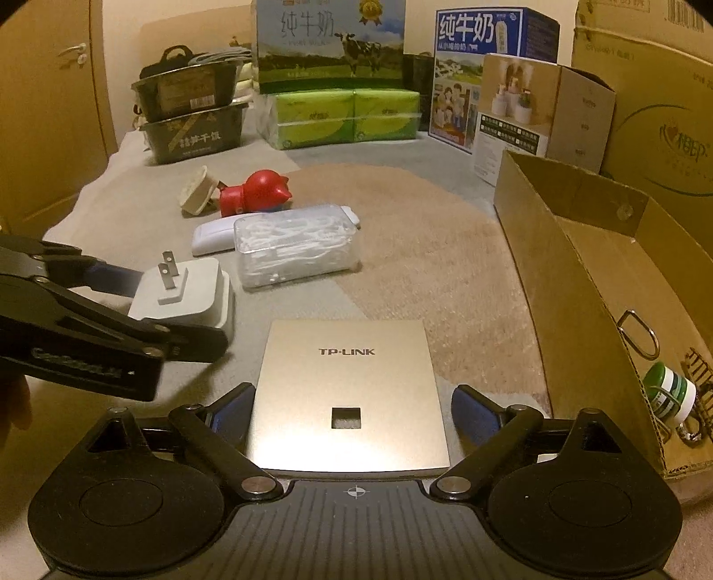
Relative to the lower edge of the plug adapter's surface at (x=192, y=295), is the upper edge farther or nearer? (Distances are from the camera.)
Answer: Farther.
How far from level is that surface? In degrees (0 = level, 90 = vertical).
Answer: 1 degree.
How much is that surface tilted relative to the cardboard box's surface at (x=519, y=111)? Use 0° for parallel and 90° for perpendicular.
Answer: 90 degrees.
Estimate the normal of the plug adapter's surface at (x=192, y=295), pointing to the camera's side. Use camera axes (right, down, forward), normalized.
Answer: (0.03, -0.77, -0.64)
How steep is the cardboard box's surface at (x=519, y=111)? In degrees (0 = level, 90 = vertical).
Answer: 90 degrees.
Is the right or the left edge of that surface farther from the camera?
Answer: Left.
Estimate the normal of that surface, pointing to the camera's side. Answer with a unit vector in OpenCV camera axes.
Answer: (-0.94, 0.19, -0.28)
